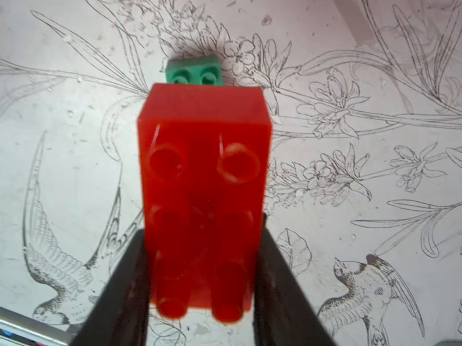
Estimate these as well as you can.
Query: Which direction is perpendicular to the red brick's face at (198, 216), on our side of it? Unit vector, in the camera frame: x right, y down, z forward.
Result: x=0.06, y=0.57, z=-0.82
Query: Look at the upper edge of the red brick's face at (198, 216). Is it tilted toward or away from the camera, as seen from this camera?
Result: Toward.
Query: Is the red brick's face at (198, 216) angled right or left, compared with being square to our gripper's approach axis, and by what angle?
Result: Left by 1°.
